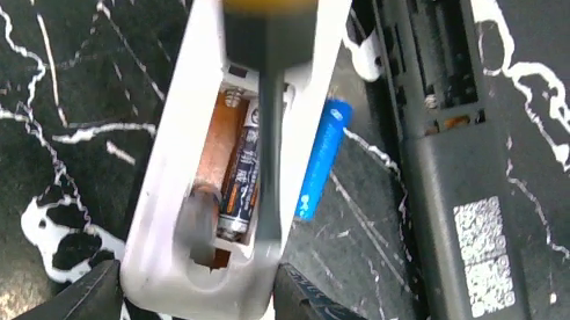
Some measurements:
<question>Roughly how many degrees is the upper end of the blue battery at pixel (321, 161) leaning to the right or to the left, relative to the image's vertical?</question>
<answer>to the right by 18 degrees</answer>
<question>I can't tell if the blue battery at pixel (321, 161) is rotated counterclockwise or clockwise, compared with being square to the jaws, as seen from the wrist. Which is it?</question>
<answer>clockwise</answer>
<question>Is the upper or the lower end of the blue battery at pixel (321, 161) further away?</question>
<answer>the upper end</answer>
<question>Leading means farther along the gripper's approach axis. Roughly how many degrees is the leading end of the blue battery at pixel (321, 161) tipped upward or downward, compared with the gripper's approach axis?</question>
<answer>upward by 43 degrees</answer>
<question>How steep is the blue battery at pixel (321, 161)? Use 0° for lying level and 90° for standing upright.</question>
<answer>3 degrees</answer>
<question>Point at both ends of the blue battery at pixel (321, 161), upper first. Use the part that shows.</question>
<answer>(341, 100) and (302, 219)</answer>
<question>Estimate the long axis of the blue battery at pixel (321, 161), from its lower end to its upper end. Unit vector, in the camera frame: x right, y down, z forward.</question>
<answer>(0.30, -0.95, 0.13)</answer>
